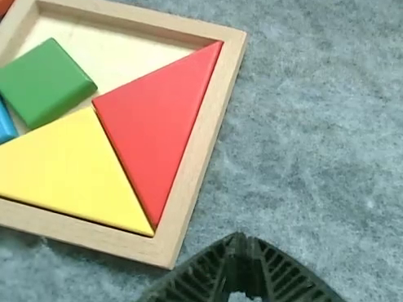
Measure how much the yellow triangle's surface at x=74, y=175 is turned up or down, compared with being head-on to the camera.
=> Up by 22°
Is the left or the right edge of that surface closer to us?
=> The right edge
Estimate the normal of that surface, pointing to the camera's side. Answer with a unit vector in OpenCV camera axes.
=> [-0.14, -0.40, -0.91]
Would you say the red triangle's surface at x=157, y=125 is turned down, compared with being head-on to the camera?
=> No
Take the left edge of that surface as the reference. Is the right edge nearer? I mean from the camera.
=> Yes
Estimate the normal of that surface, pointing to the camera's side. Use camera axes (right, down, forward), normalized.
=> [-0.12, -0.41, -0.91]
